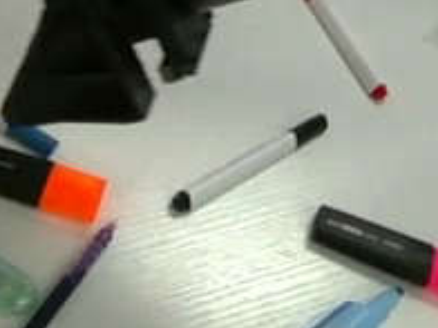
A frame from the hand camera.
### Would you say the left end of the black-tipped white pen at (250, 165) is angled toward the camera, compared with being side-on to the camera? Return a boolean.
true

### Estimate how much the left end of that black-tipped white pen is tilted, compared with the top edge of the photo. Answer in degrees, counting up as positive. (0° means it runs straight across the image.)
-30

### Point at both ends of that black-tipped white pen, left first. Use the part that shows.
(171, 210) and (326, 121)

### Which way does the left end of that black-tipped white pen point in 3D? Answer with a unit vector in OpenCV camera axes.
[-0.77, 0.41, -0.49]

